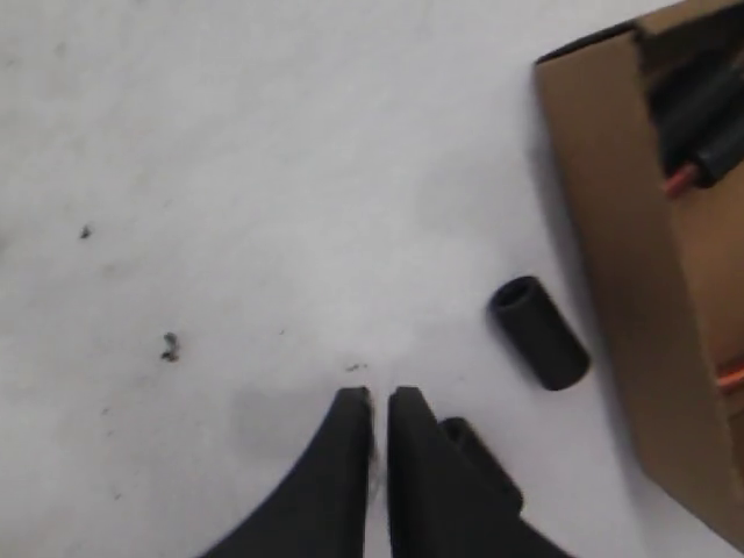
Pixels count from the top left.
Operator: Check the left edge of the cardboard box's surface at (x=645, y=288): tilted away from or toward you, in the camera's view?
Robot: away
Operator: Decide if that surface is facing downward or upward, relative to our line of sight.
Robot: down
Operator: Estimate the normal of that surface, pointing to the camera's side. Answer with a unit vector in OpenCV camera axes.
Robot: [-0.92, 0.38, -0.12]
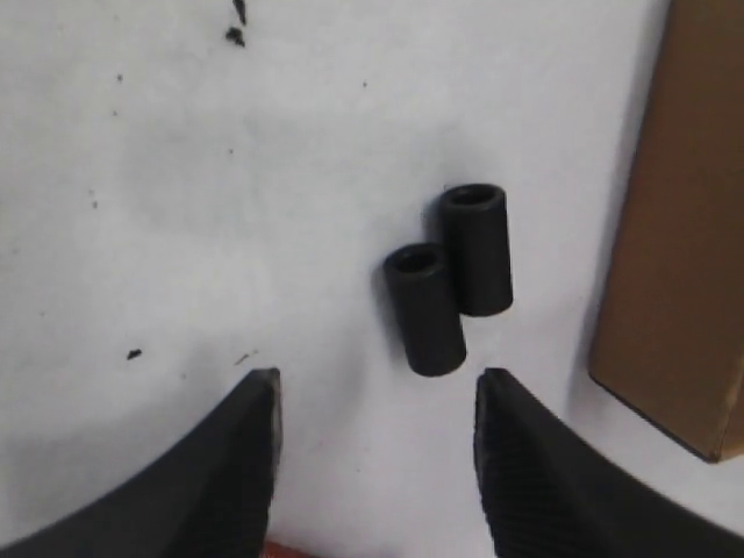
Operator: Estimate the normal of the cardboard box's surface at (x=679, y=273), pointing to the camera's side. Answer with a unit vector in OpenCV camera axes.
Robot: [-0.97, 0.07, -0.25]
